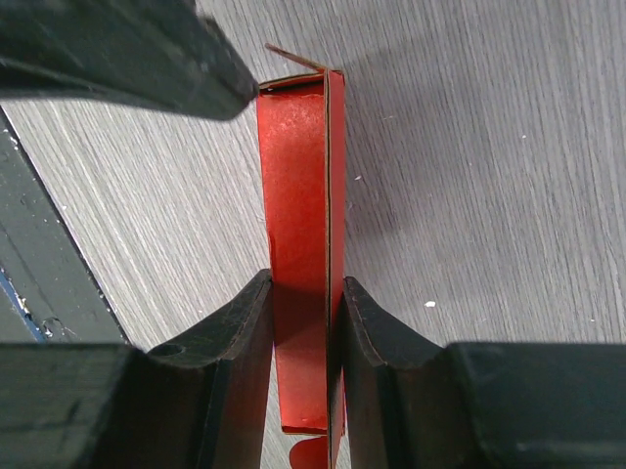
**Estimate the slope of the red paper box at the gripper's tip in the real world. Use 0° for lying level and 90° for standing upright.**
0 degrees

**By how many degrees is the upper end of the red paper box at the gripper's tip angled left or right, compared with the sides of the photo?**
2 degrees left

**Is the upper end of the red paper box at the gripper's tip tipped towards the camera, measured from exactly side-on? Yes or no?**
yes

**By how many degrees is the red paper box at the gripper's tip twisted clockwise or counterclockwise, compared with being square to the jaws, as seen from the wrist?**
2 degrees counterclockwise

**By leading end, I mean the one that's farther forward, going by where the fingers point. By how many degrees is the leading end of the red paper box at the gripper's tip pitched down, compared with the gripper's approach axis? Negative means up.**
-60

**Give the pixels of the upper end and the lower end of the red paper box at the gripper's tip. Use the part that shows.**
[298, 45] and [310, 461]

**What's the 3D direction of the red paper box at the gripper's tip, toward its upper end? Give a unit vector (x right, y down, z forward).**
[-0.02, -0.94, -0.34]

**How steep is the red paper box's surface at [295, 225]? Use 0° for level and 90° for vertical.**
4 degrees

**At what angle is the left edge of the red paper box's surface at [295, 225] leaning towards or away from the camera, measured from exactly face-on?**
15 degrees away from the camera

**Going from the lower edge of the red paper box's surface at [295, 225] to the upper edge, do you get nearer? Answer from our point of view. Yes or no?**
yes

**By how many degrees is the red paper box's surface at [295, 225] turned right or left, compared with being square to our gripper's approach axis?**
13 degrees left

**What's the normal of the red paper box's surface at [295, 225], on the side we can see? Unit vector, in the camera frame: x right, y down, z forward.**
[-0.20, 0.35, -0.92]

